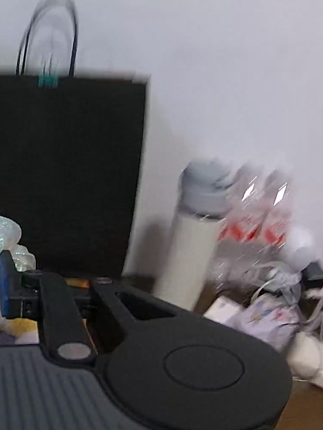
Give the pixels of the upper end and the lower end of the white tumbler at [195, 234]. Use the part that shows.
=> [210, 161] and [173, 305]
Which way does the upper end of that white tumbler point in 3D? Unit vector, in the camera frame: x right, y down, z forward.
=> [0.17, -0.91, -0.37]
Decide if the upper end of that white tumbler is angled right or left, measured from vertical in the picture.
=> Right.
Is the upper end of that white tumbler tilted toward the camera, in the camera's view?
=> Yes.
